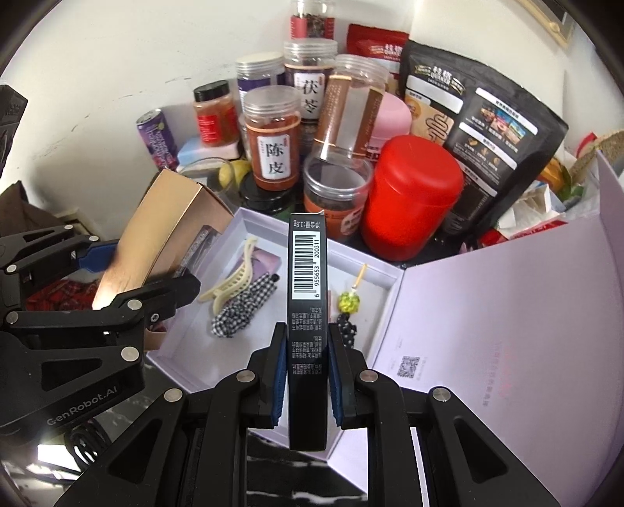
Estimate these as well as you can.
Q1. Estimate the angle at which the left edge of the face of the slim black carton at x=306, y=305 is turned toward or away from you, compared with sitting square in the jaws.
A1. 2 degrees away

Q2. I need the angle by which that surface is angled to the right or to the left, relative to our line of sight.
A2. 2 degrees left

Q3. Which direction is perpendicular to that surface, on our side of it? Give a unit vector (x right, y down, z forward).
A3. (-0.01, -0.27, -0.96)

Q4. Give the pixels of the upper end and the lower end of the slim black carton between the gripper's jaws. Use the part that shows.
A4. x=307, y=213 and x=309, y=451

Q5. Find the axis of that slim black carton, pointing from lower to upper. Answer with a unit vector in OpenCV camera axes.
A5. (-0.01, -0.96, 0.26)

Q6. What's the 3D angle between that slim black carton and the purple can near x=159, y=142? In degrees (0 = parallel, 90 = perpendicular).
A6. 73 degrees

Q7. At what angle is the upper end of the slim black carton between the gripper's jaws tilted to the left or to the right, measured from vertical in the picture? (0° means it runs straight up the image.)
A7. 0 degrees

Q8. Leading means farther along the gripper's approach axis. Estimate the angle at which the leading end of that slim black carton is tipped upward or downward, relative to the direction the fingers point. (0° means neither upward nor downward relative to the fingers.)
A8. 63 degrees up

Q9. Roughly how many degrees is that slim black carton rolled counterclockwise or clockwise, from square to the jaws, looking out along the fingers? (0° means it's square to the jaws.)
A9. 1 degree CCW

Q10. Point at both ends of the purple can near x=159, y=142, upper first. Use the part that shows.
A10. x=148, y=112 and x=171, y=172

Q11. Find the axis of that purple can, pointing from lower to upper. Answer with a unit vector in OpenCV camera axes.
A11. (0.05, -0.54, -0.84)

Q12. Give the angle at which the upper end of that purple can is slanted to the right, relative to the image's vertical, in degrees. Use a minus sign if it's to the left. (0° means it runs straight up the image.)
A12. -21

